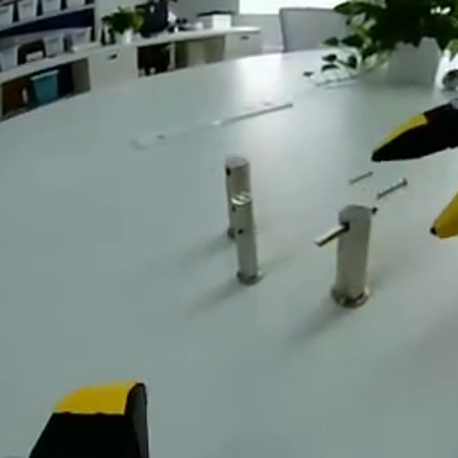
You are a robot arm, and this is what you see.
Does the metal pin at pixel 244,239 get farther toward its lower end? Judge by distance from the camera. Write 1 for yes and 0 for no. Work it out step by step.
Ends: lower 251,283; upper 239,194
Axis, upper to lower (right, down, forward): (0.13, 0.84, 0.53)
Result: 1
